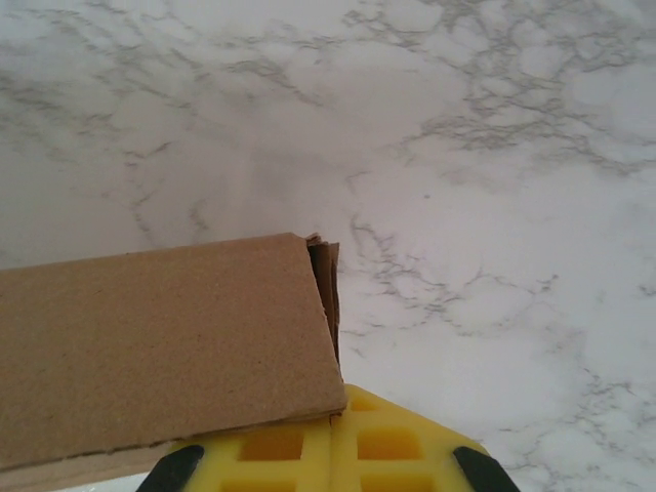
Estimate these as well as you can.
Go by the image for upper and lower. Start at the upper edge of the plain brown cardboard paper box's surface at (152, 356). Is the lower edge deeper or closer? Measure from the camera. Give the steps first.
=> Normal (right, down, forward): [-0.01, -0.74, -0.67]
Result: Closer
